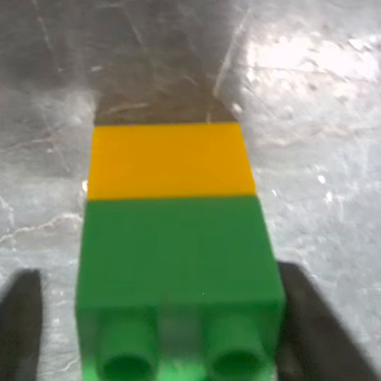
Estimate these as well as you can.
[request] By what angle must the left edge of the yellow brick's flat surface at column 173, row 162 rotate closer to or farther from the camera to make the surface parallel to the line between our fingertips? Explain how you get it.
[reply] Normal (right, down, forward): x=0.05, y=-0.64, z=-0.76
Line between the fingertips: x=1.00, y=-0.01, z=0.06
Result: Turn it farther from the camera by 1 deg
